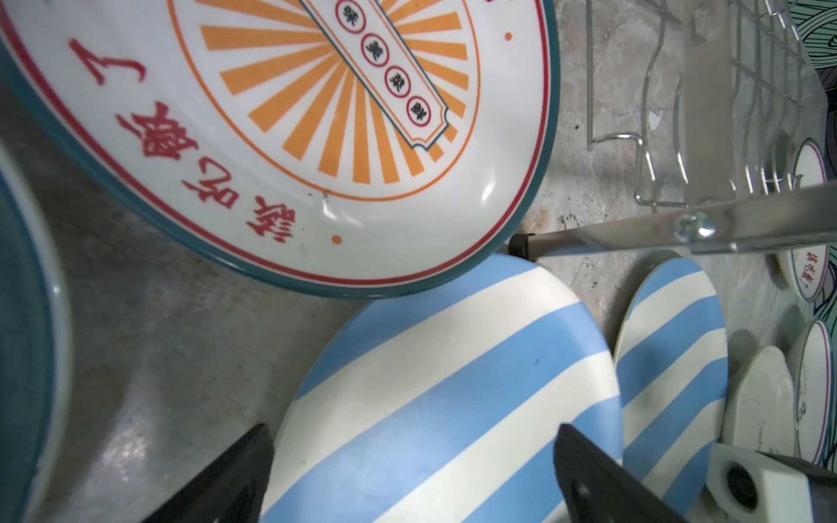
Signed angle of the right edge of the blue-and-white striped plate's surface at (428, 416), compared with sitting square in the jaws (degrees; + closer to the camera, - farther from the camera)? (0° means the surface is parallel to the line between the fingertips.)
-25
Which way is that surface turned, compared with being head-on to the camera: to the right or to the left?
To the right.
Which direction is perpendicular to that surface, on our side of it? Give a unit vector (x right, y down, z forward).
x=0.45, y=0.02, z=-0.89
